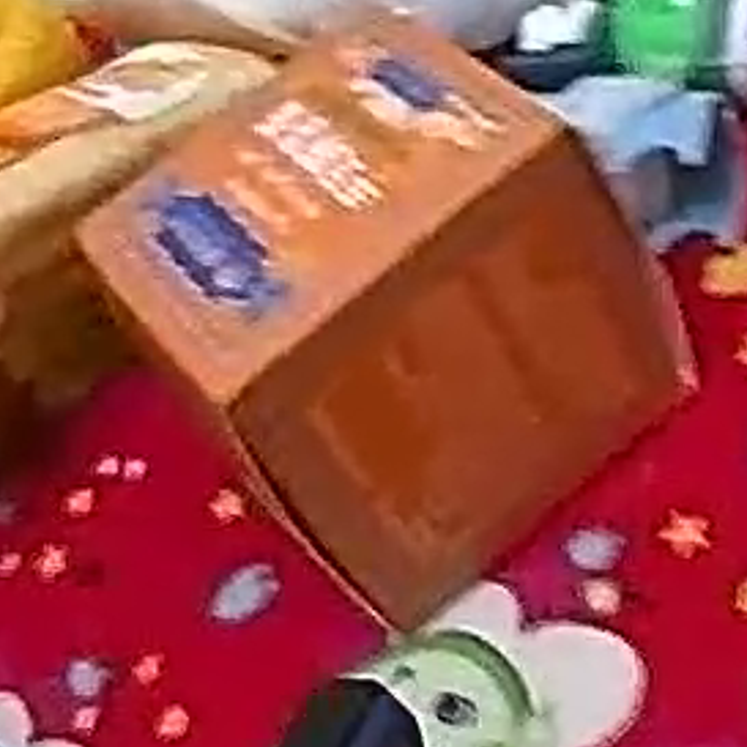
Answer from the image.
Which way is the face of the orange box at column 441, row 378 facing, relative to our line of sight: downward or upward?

Down

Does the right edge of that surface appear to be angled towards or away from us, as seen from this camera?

Away

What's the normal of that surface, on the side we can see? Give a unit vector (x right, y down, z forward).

(0.46, 0.44, -0.77)

